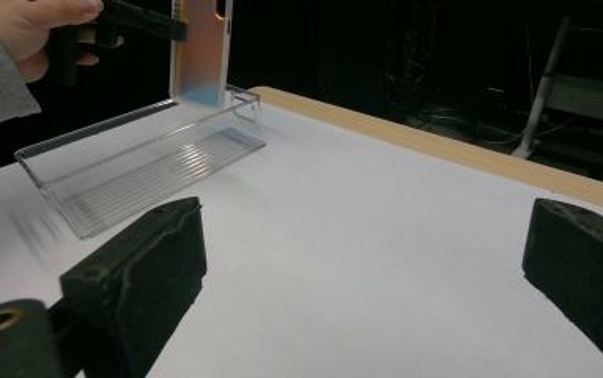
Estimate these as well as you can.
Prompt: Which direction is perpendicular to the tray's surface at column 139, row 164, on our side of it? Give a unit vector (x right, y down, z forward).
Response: (-0.10, -0.80, -0.59)

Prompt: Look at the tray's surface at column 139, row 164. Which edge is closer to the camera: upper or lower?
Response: lower

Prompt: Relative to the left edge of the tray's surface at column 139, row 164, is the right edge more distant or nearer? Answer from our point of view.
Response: nearer

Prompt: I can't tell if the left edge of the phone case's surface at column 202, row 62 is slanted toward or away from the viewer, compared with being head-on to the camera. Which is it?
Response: away

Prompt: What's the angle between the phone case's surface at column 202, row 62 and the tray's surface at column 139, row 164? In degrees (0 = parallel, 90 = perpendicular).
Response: 72°

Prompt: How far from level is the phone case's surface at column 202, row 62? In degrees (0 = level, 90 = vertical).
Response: 73°

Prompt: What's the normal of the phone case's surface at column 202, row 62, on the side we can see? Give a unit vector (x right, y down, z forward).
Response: (-0.39, 0.31, -0.87)

